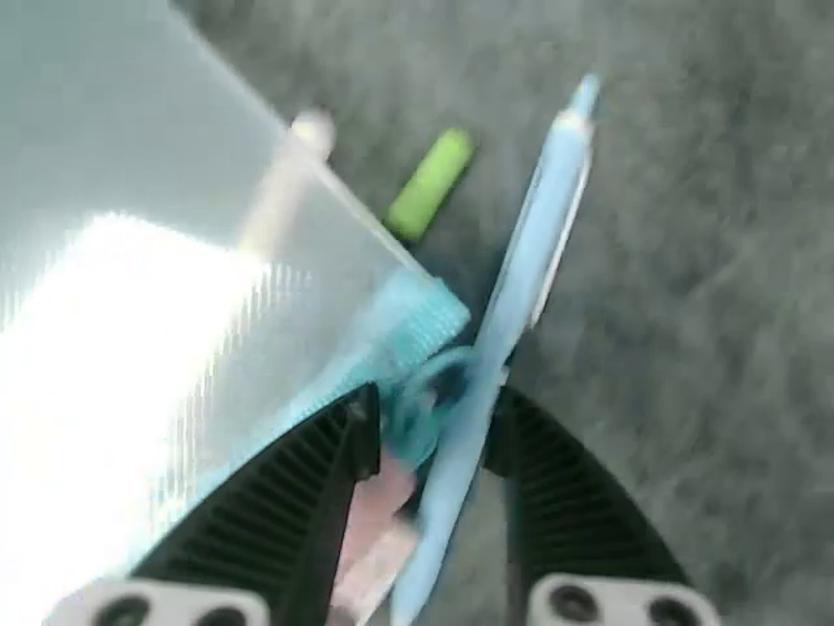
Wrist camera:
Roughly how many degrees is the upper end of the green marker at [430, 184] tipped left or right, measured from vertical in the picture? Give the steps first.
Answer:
Ends: upper [466, 131]; lower [395, 234]
Result: 35° right
